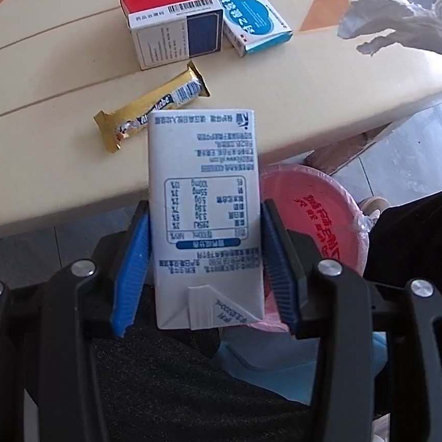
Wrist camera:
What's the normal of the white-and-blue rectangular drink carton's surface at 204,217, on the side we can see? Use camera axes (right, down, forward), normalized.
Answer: x=0.11, y=0.05, z=-0.99
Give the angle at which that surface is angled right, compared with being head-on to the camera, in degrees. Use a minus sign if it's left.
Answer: 4
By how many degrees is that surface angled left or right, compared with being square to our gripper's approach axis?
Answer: 4 degrees right.
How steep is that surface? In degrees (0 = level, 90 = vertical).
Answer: 10 degrees.
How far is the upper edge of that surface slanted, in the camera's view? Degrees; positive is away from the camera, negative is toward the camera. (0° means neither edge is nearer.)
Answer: -2
